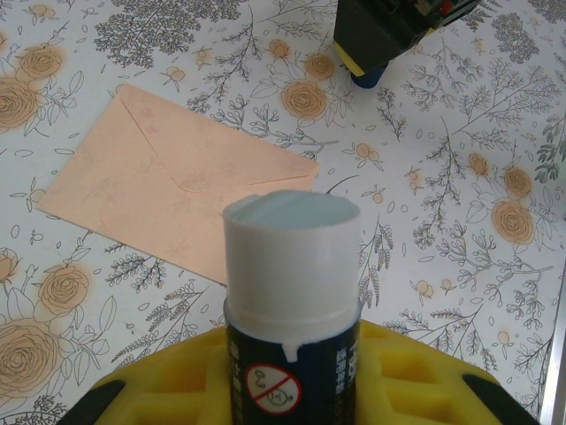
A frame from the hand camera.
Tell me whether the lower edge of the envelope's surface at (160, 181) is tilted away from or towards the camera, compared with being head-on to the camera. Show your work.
Normal (right, down, forward): [0.17, -0.34, -0.92]
Result: Towards the camera.
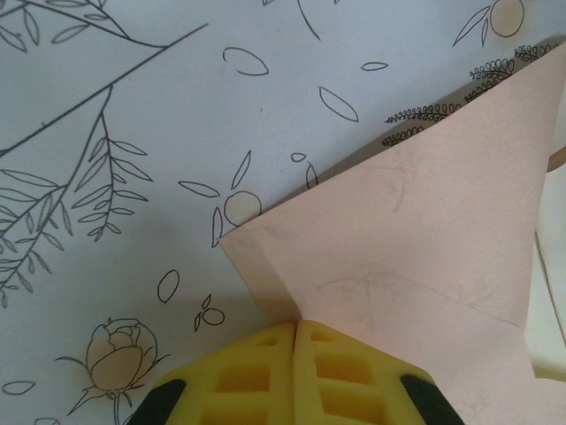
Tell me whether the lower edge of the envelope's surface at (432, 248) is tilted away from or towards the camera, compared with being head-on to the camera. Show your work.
Normal (right, down, forward): [0.24, 0.16, -0.96]
Result: Away from the camera.
